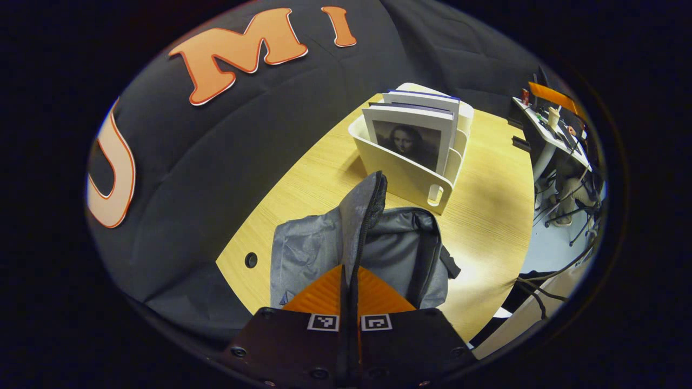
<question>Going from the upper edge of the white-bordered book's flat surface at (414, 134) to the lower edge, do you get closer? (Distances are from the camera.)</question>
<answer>No</answer>
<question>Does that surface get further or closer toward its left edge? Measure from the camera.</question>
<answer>Further</answer>
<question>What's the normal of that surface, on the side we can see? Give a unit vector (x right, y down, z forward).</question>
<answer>x=-0.59, y=0.73, z=-0.35</answer>
